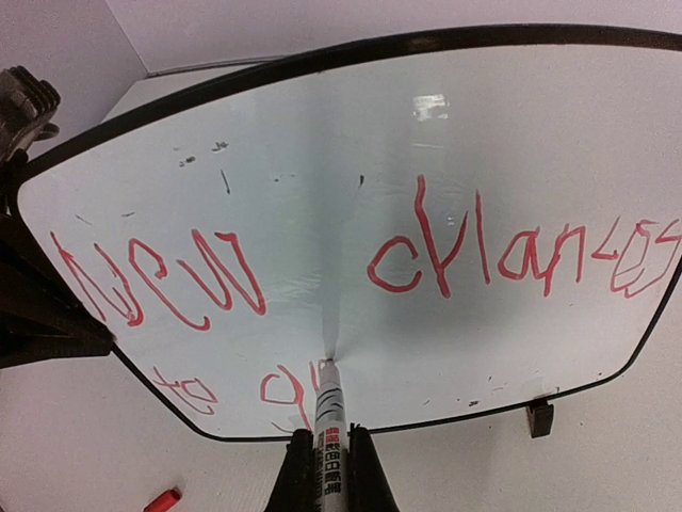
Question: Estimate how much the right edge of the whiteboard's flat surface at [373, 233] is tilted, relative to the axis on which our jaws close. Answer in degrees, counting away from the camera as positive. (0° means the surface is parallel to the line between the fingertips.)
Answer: -1

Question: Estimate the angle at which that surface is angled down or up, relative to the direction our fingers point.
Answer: 13° down

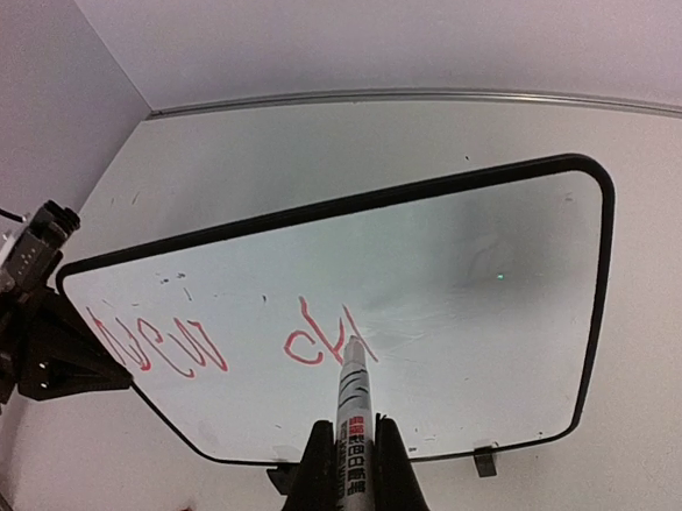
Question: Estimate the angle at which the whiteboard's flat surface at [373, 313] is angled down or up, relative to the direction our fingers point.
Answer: 5° down

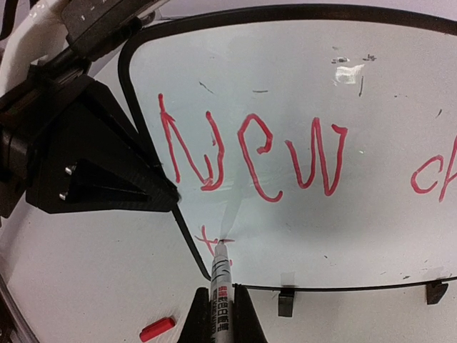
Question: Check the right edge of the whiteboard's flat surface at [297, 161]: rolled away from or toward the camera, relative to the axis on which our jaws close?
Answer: Toward the camera

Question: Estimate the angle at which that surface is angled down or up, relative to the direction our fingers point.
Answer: 15° down

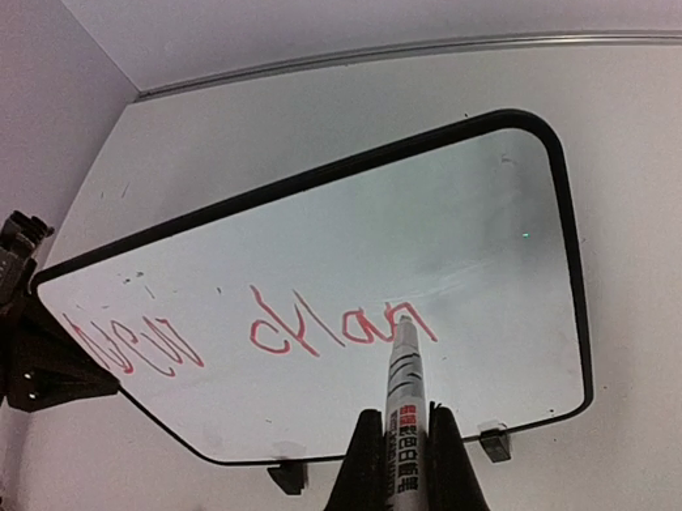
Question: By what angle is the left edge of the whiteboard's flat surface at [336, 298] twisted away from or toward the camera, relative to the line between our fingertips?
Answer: 1° toward the camera

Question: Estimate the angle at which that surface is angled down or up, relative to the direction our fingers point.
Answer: 7° down

